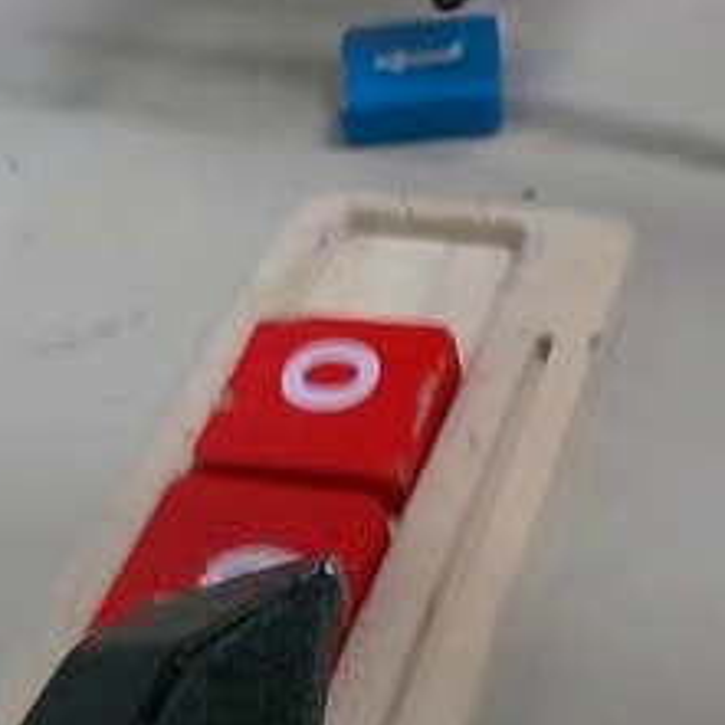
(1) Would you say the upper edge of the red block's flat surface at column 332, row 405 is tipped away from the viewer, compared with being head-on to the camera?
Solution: yes
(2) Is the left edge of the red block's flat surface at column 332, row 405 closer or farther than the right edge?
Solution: farther
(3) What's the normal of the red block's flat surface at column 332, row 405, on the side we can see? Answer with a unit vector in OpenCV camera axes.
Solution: [-0.21, -0.75, -0.63]
